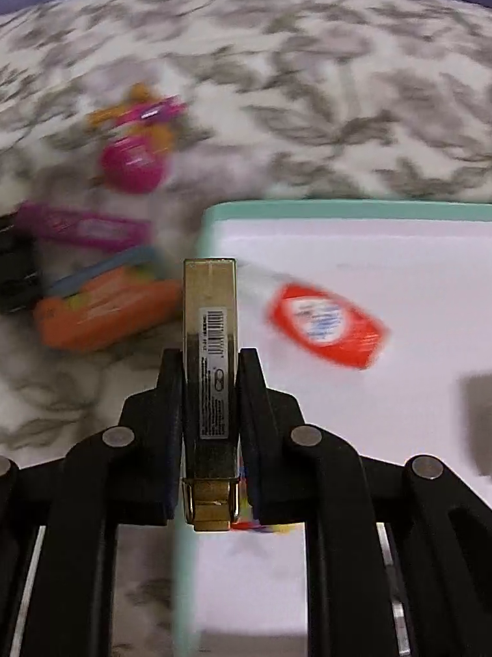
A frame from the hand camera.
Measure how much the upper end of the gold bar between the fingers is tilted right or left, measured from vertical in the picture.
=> 0°.
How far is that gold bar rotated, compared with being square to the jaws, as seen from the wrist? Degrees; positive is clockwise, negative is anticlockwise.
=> -1
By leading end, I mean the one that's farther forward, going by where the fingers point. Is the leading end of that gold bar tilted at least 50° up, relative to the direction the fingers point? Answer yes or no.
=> Yes.
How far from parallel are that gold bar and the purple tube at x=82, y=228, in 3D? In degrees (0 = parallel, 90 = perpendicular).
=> 82°.
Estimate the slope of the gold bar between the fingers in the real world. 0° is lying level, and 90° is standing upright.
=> 9°.
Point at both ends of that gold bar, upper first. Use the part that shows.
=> x=209, y=258 and x=211, y=531
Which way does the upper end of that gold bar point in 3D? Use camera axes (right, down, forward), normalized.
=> x=-0.02, y=-1.00, z=0.07
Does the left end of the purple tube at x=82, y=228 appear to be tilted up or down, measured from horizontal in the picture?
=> Up.
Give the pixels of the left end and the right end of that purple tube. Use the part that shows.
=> x=14, y=218 and x=150, y=239
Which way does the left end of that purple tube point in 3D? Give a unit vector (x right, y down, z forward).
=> x=-0.98, y=-0.14, z=-0.17
